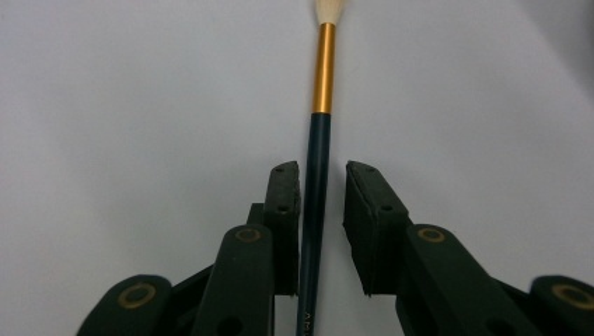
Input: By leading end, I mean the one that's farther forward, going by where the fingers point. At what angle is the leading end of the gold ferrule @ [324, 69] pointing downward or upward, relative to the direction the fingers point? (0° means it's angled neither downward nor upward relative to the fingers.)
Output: upward by 65°
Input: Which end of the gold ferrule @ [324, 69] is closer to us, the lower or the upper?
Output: the lower end
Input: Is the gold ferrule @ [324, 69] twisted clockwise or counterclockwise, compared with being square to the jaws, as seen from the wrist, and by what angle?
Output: clockwise by 4°
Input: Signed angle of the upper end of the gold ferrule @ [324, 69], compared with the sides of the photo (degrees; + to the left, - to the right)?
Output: -4
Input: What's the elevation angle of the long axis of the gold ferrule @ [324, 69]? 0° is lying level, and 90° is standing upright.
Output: 2°
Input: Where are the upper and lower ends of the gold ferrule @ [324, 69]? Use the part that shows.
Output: [327, 23] and [322, 112]
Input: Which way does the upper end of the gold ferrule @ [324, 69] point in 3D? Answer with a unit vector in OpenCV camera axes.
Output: [0.07, -0.99, 0.11]
